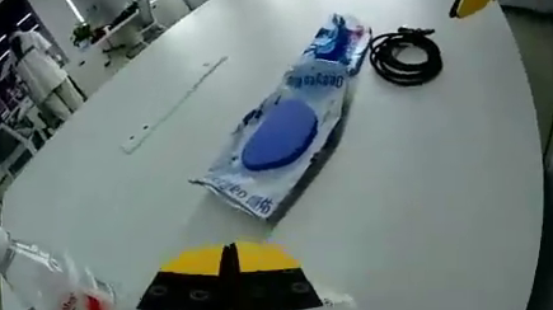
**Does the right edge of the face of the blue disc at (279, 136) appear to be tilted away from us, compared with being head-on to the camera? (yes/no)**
No

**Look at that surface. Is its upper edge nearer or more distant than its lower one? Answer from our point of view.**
More distant

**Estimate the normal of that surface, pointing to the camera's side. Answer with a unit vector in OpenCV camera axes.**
x=-0.33, y=-0.63, z=-0.70

